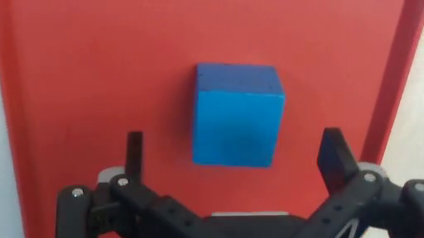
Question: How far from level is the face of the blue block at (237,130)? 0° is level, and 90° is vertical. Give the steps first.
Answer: Normal (right, down, forward): x=0.02, y=0.43, z=-0.90
Up: x=0.04, y=0.42, z=-0.91
Result: 1 deg.

